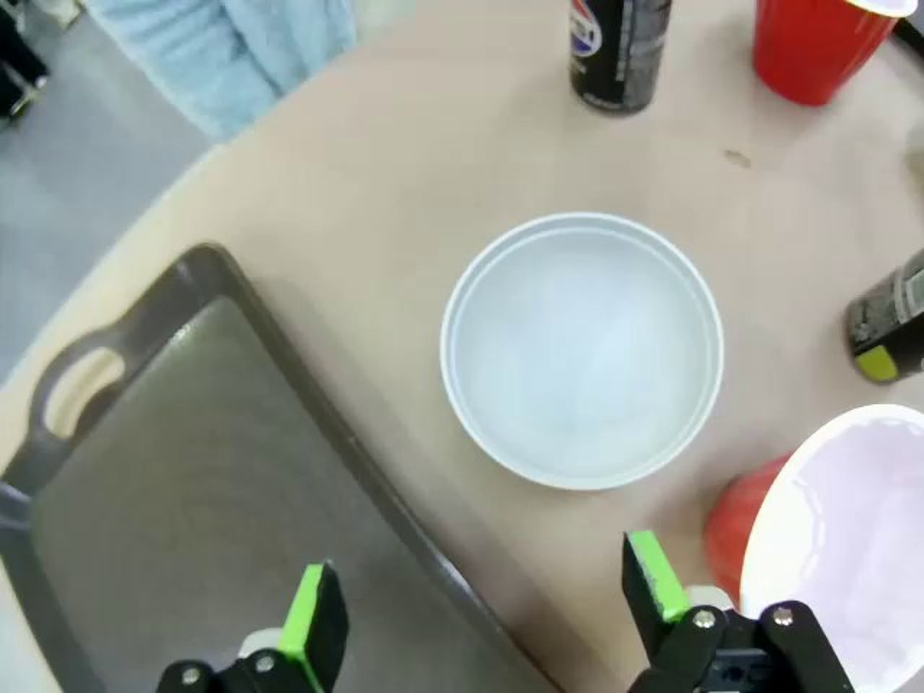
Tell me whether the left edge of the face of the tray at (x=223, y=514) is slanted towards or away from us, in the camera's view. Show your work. Normal (right, down, forward): x=-0.15, y=-0.24, z=-0.96
Result: away from us
